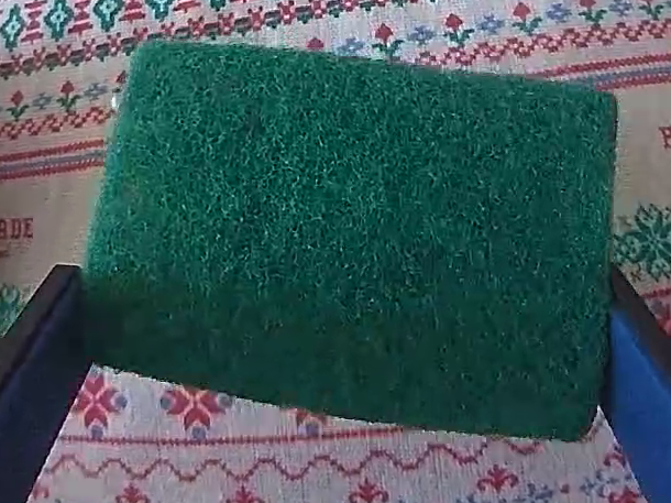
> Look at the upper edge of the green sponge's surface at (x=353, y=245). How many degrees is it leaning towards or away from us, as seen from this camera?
6 degrees away from us
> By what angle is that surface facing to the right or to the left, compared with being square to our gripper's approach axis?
6 degrees to the left
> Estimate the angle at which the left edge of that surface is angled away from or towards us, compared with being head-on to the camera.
4 degrees away from us
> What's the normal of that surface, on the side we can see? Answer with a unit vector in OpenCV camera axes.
x=-0.09, y=-0.10, z=-0.99
